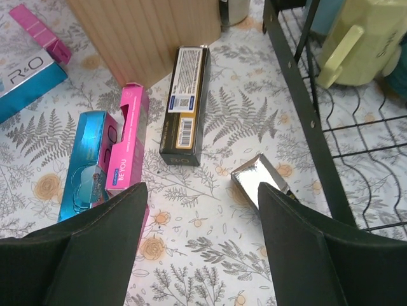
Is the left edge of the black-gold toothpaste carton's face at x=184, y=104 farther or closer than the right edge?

Farther

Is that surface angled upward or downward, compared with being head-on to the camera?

Up

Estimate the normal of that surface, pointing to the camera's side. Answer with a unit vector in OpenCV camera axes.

[-0.10, -0.41, -0.91]

